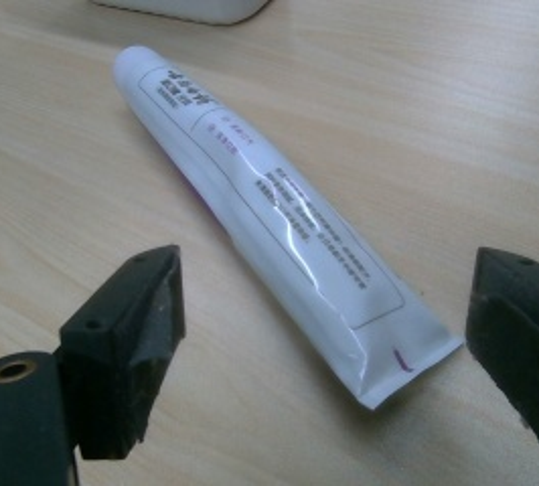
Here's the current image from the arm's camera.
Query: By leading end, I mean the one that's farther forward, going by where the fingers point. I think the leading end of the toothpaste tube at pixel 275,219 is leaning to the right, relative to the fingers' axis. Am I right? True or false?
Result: False
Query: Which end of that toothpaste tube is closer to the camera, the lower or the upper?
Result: Lower
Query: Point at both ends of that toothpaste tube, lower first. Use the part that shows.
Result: 415,381 and 128,48
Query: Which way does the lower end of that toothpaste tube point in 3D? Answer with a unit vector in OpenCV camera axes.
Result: (0.55, 0.67, -0.50)
